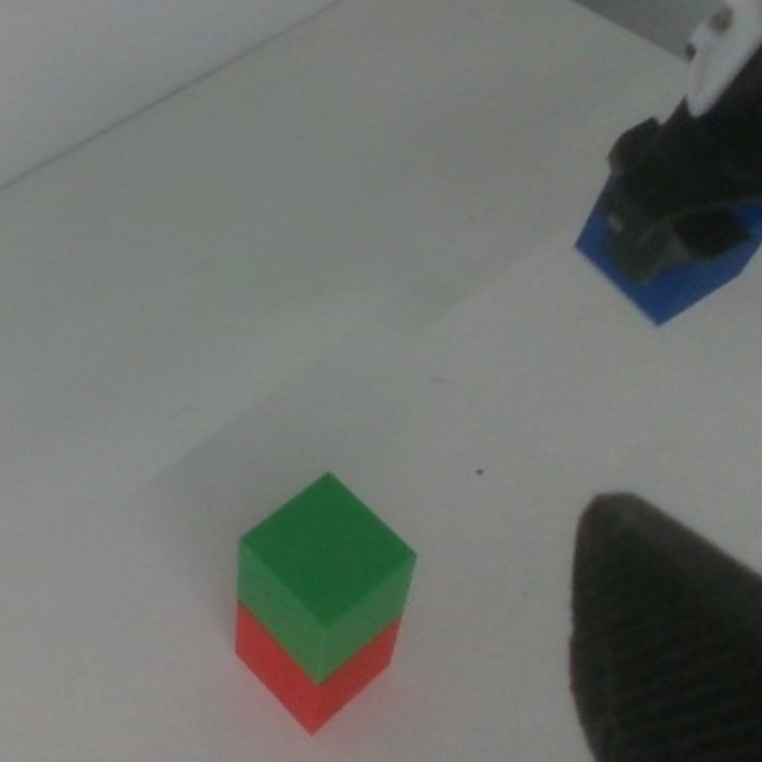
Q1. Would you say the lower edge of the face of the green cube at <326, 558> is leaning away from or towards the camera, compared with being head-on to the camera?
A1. Towards the camera.

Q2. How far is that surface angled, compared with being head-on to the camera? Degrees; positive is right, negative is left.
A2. 0

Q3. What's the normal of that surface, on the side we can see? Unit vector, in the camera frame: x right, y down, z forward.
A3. x=0.04, y=-0.49, z=-0.87

